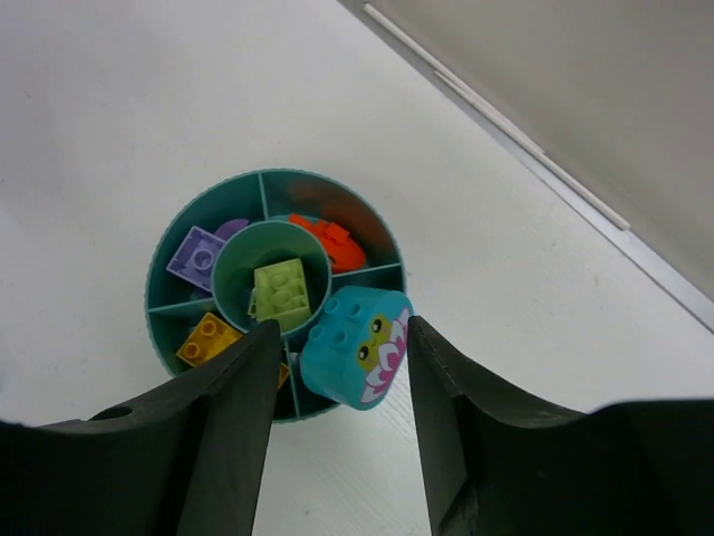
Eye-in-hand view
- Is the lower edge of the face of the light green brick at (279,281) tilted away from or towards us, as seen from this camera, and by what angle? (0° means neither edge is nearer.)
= towards us by 26°
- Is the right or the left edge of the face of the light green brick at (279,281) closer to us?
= the right edge
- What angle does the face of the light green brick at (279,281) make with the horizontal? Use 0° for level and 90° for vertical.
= 18°
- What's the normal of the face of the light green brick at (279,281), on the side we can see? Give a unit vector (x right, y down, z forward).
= (-0.20, -0.44, -0.88)
